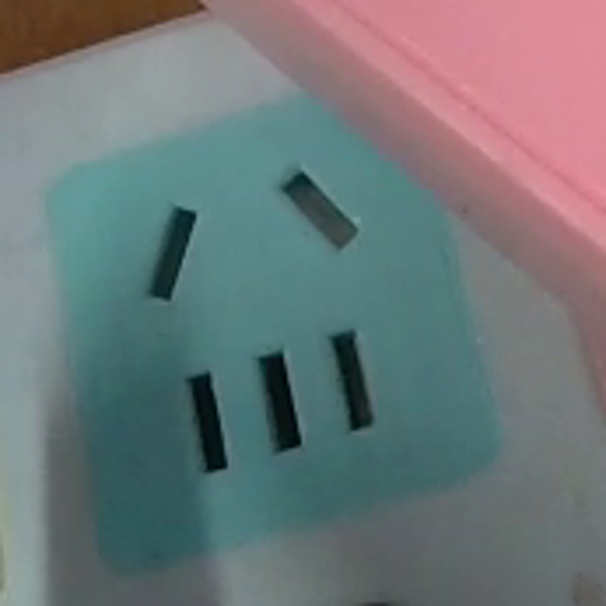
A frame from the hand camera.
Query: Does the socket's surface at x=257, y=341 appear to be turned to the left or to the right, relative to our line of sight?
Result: to the left
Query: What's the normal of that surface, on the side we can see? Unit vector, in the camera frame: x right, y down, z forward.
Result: [-0.30, -0.09, -0.95]
